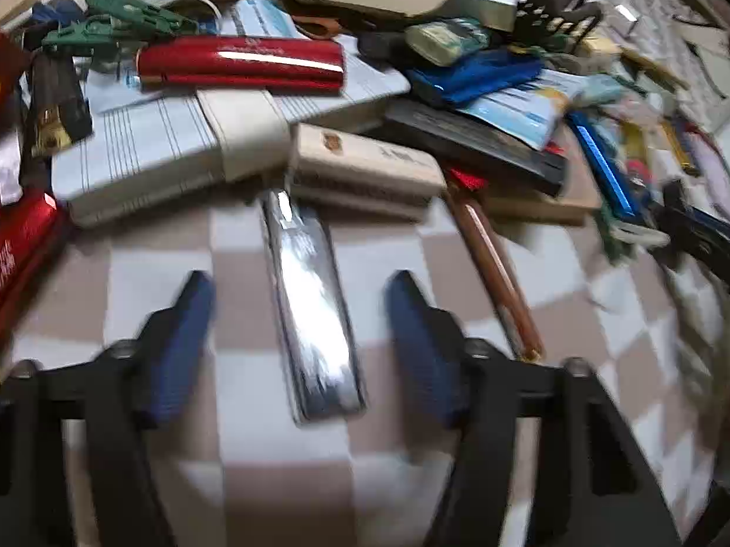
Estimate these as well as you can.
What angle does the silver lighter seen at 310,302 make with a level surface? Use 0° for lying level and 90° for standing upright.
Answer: 5 degrees
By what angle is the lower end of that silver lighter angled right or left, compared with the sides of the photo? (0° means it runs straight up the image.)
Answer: Right by 12 degrees
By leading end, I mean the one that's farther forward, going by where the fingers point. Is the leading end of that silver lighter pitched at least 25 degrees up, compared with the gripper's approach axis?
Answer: Yes
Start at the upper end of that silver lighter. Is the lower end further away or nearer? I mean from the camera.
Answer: Nearer
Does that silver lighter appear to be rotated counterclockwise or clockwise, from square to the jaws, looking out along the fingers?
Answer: Counterclockwise
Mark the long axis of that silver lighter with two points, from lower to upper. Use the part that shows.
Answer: 335,417 and 286,187
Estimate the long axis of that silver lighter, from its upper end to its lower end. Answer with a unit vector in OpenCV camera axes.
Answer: (0.26, 0.94, -0.22)
